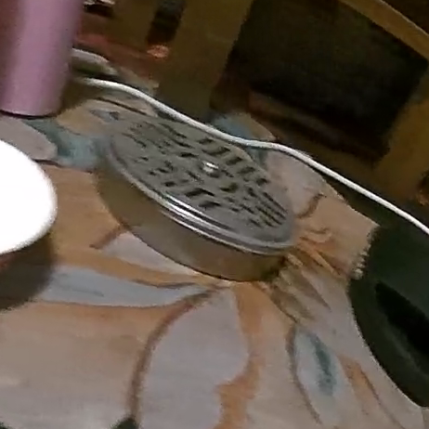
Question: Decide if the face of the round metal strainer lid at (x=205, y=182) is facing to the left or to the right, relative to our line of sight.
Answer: Right

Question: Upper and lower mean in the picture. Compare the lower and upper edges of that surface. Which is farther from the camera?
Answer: Upper

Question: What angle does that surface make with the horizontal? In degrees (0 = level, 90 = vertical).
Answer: 1 degree

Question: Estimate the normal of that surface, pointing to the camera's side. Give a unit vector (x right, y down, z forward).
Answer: x=0.44, y=-0.77, z=-0.47

